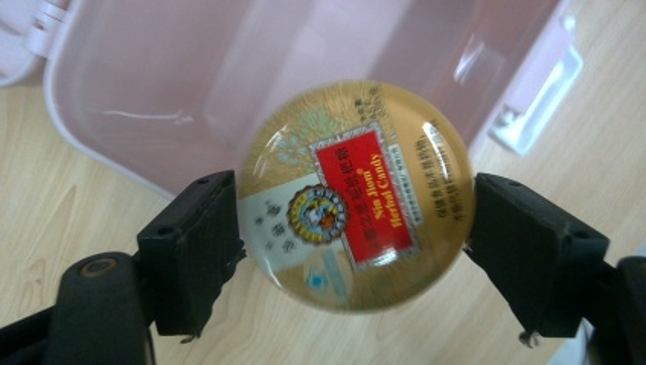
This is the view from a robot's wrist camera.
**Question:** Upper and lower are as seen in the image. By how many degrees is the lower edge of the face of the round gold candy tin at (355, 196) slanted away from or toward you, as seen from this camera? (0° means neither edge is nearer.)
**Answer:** 9 degrees away

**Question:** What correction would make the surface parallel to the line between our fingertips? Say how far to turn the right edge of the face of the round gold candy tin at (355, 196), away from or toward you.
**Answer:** turn it 2 degrees away from me

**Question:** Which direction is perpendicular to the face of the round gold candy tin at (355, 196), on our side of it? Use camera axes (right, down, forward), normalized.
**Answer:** x=-0.04, y=0.11, z=-0.99

